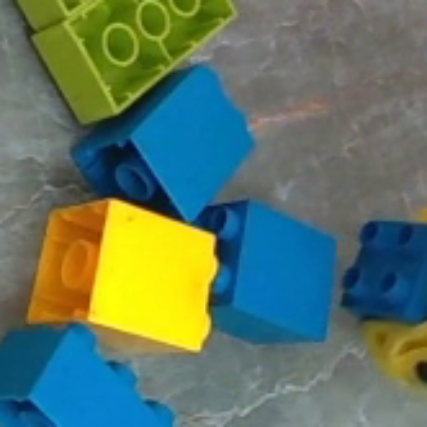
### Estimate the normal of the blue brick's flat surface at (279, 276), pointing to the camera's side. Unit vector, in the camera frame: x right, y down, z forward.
[0.64, -0.10, -0.76]

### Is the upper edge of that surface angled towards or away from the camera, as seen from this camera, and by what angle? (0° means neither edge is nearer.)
Away by 5 deg.

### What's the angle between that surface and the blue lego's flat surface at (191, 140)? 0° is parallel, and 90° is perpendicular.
1 deg.

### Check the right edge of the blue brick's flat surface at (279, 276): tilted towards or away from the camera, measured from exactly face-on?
Away.

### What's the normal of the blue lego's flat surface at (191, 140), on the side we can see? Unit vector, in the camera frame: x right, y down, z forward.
[0.65, -0.10, -0.75]

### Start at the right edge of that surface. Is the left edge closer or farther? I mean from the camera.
Closer.

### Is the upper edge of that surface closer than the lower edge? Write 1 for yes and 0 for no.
0

